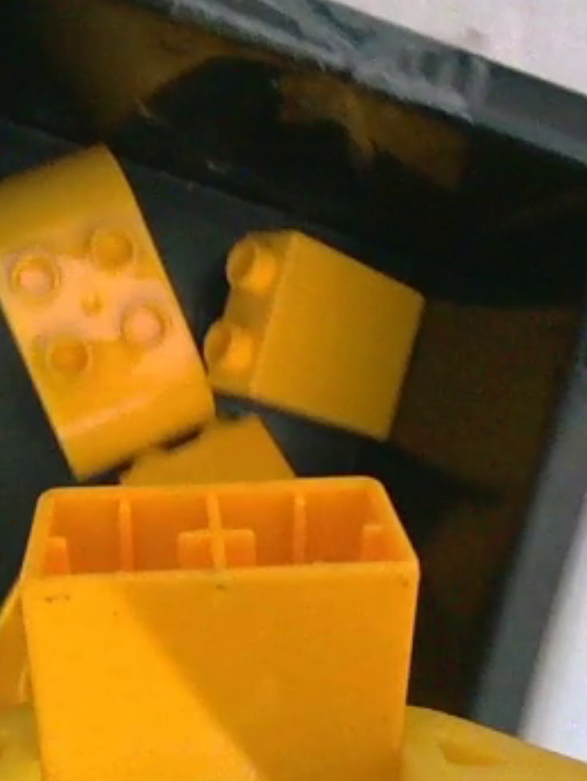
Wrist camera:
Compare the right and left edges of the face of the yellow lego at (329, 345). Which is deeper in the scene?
right
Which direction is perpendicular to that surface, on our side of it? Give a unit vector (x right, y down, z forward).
x=0.60, y=0.13, z=-0.79
